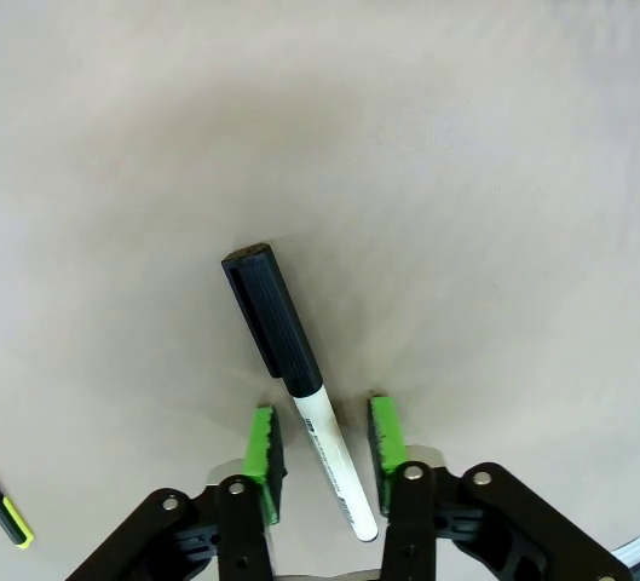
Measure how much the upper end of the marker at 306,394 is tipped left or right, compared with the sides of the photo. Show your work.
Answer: Ends: upper 242,248; lower 373,539
Result: left by 24°
